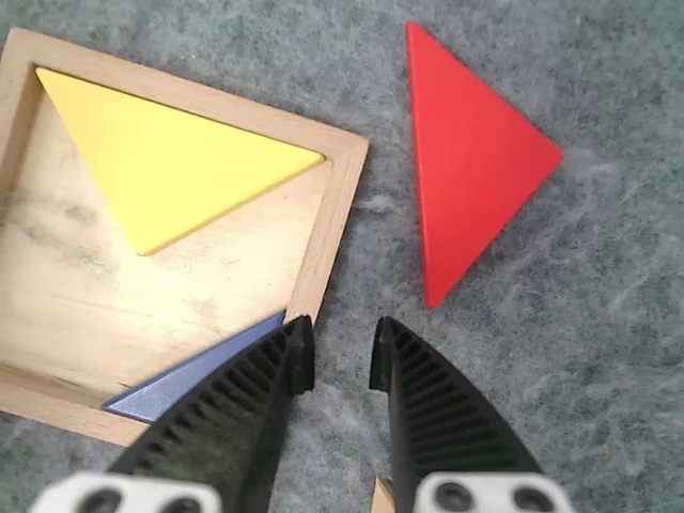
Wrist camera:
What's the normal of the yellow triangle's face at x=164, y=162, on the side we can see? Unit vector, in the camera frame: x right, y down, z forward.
x=0.00, y=0.02, z=-1.00
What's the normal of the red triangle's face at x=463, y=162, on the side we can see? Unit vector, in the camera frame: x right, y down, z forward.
x=0.00, y=0.03, z=-1.00
